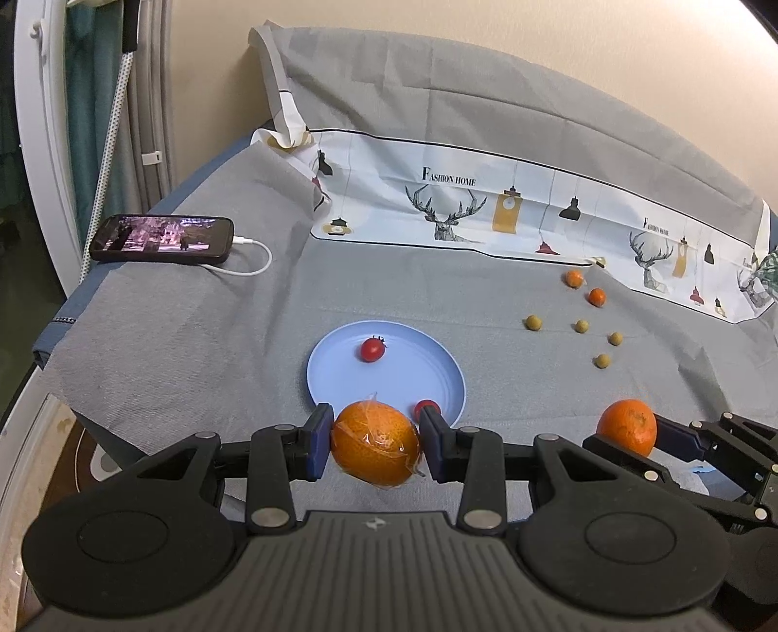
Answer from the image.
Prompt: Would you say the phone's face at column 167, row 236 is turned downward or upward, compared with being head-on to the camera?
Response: Upward

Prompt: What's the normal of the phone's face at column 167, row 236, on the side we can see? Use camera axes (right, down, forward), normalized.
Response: [0.32, -0.68, -0.66]

